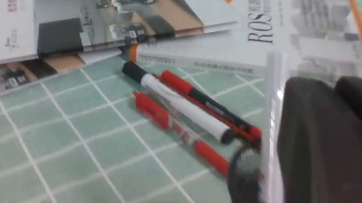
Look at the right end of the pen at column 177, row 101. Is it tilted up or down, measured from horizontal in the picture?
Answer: Down.
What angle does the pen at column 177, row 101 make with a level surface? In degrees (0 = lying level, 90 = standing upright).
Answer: 2 deg.
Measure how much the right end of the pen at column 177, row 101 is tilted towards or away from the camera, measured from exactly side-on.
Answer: Towards by 34 deg.
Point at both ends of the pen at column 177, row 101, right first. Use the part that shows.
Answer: column 232, row 139 and column 124, row 64
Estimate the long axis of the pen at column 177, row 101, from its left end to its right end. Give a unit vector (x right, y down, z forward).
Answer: x=0.69, y=0.46, z=-0.55
